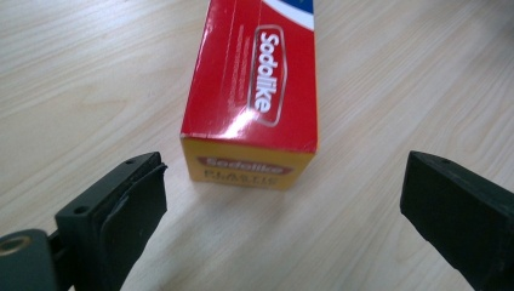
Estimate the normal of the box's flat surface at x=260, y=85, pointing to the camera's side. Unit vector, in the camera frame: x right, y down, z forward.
x=0.15, y=-0.39, z=-0.91
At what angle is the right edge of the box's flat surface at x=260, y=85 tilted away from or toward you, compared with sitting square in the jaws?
Away from me by 8°.
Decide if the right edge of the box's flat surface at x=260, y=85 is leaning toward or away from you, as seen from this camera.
Away from me.
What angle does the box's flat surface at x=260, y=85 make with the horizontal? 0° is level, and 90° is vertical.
1°.
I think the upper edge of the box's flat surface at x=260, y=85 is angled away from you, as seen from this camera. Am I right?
Yes.
